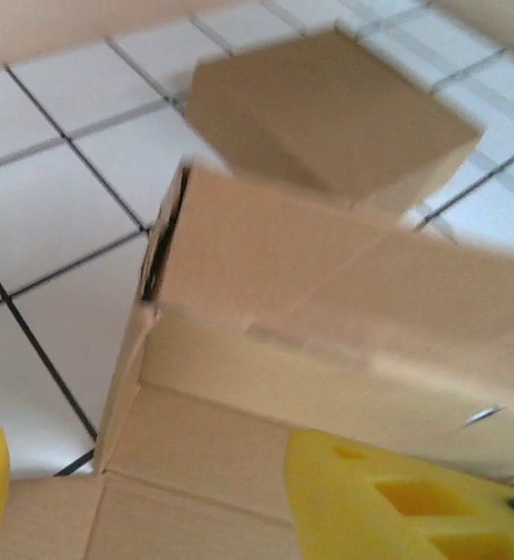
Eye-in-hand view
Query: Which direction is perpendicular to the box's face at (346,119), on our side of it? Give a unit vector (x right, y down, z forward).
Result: x=0.32, y=-0.53, z=-0.78
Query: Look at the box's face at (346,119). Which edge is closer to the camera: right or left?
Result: Left
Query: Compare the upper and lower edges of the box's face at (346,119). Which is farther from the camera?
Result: Upper
